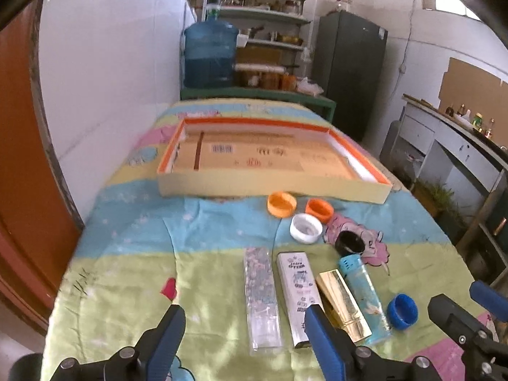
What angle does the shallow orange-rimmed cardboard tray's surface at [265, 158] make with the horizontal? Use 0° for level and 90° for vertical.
2 deg.
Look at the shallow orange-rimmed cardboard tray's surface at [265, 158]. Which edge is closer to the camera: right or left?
The left edge.
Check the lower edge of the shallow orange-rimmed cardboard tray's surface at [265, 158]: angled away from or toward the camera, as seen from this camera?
Toward the camera.
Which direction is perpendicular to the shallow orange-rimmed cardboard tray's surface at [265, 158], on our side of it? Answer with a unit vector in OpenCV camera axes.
(0.11, -0.85, -0.52)
